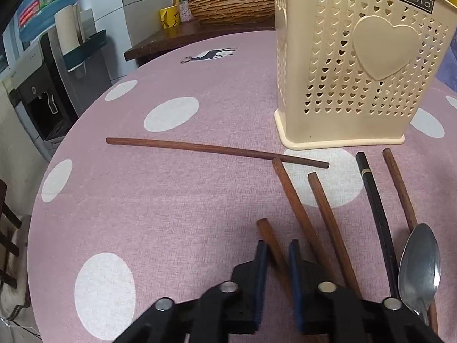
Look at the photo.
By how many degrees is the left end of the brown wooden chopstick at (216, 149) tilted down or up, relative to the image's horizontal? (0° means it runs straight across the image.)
6° up
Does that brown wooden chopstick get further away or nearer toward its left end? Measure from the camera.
Further away
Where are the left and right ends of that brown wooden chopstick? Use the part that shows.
(105, 140) and (329, 165)
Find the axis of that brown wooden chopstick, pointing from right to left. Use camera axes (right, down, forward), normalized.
x=-0.93, y=-0.14, z=0.33
